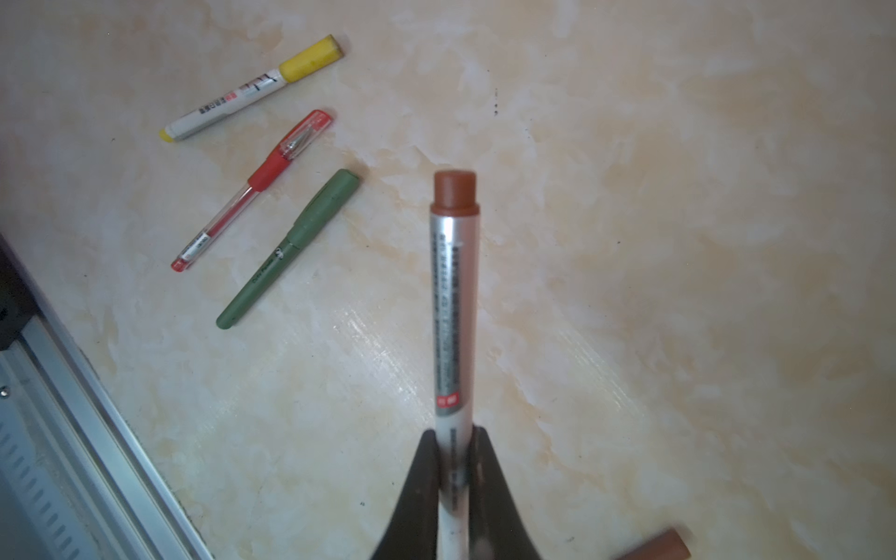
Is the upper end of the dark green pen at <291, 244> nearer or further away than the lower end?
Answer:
nearer
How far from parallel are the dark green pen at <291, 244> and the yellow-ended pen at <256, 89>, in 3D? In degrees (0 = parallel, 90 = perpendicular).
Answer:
25 degrees
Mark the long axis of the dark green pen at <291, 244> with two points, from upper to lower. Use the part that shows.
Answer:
<353, 172> and <220, 328>
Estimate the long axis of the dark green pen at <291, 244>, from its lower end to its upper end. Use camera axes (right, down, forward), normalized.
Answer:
x=0.71, y=-0.67, z=-0.21
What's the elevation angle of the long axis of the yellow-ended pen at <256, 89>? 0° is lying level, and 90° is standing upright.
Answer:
0 degrees
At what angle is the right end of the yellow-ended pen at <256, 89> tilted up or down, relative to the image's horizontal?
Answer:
up by 28 degrees
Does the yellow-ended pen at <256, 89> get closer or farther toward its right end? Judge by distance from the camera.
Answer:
closer
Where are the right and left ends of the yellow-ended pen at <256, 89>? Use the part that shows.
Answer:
<339, 45> and <162, 139>
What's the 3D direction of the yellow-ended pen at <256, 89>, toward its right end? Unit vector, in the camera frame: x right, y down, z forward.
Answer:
x=0.93, y=-0.30, z=-0.21
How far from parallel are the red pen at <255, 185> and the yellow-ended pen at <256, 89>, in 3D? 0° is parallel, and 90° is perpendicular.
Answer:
20 degrees
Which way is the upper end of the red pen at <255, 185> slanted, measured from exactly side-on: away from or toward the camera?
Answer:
toward
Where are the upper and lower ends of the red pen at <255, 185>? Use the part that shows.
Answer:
<325, 110> and <175, 270>
